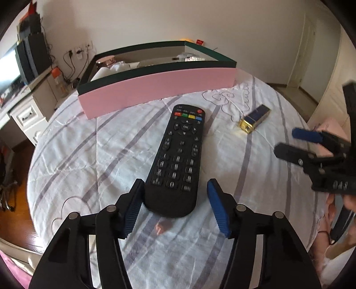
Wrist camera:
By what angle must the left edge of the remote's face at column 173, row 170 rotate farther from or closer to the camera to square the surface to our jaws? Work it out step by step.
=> Normal (right, down, forward): x=0.11, y=-0.61, z=-0.79
Line between the fingertips: x=1.00, y=0.01, z=0.04
Result: Turn it 4° farther from the camera.
